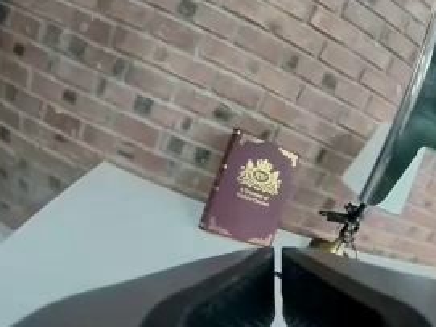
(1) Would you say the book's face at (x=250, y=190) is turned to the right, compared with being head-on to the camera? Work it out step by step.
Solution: Normal (right, down, forward): [0.16, -0.01, -0.99]
Result: yes
